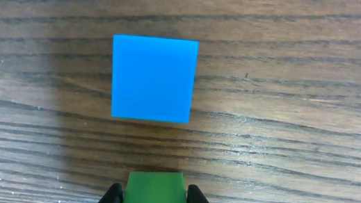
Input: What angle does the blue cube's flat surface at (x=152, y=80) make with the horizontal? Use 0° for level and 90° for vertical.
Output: 4 deg
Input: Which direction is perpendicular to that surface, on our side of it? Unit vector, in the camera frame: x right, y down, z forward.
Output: (0.04, 0.13, -0.99)
